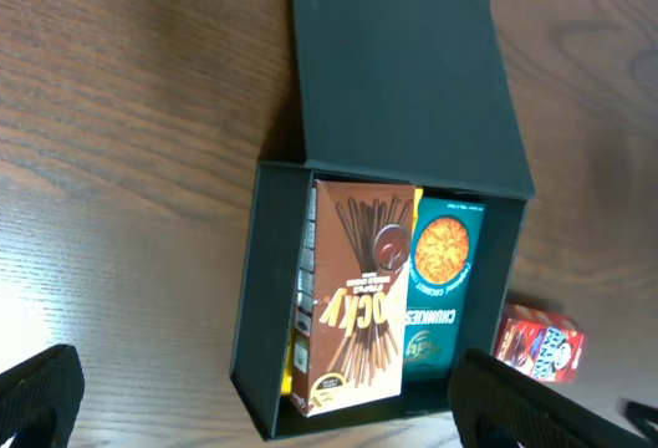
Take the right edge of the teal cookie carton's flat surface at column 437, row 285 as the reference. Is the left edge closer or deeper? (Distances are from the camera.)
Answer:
closer
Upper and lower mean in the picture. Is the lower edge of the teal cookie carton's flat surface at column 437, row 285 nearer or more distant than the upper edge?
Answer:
more distant
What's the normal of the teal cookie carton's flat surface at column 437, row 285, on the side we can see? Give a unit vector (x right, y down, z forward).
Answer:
[0.49, 0.18, -0.85]
